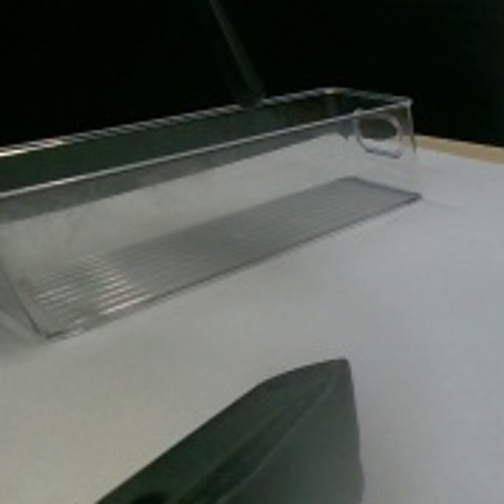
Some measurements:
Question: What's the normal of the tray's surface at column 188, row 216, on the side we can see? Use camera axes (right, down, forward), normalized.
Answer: [0.47, 0.26, -0.85]

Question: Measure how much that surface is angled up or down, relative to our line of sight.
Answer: 14° down.

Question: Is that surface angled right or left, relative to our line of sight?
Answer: Right.

